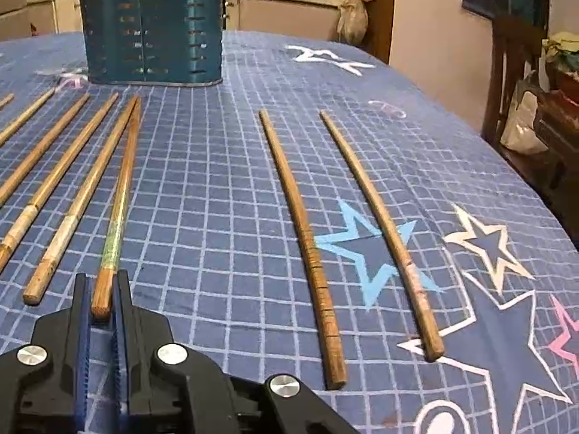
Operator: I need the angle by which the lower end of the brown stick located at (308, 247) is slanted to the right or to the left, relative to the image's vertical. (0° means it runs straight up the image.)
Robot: 15 degrees right
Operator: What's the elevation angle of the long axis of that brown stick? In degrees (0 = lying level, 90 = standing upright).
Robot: 0 degrees
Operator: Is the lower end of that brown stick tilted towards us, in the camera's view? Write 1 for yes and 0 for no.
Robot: 1
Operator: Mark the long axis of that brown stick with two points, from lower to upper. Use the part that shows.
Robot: (337, 388) and (261, 111)
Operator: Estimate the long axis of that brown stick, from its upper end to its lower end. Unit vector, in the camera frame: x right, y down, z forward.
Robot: (0.18, 0.60, -0.78)
